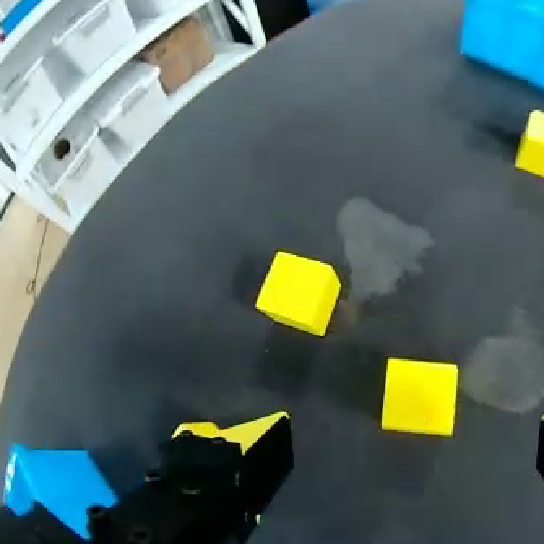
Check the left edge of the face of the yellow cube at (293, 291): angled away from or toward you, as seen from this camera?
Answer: away from me
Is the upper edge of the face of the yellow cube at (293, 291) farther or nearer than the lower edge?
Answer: farther
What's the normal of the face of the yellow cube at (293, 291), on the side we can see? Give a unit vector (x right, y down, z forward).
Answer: x=-0.34, y=-0.35, z=-0.87
